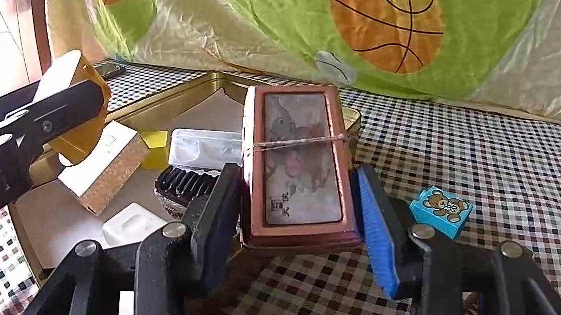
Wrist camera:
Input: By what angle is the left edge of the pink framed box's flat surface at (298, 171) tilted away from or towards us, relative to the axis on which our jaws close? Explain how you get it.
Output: Normal (right, down, forward): (-0.04, -0.49, -0.87)
Line between the fingertips: (1.00, 0.01, -0.05)
Result: 0 deg
